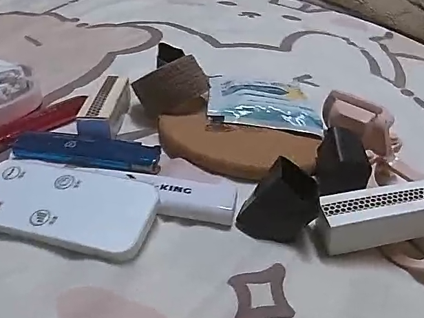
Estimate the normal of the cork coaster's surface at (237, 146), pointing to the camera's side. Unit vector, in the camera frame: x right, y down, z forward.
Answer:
x=0.10, y=-0.84, z=-0.53
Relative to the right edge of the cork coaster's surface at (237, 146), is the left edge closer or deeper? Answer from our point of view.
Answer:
Closer.
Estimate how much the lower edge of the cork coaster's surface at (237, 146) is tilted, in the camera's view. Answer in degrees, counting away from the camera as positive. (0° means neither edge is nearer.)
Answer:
-60
